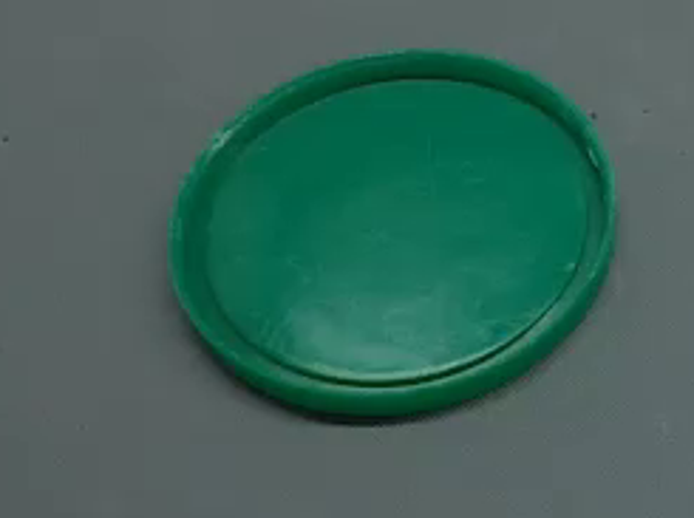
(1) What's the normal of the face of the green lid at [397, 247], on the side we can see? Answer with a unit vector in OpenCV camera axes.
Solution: [-0.20, -0.62, -0.76]
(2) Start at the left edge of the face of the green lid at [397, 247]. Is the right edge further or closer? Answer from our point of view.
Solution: Closer
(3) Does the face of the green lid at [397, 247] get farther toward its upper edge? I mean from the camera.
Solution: Yes
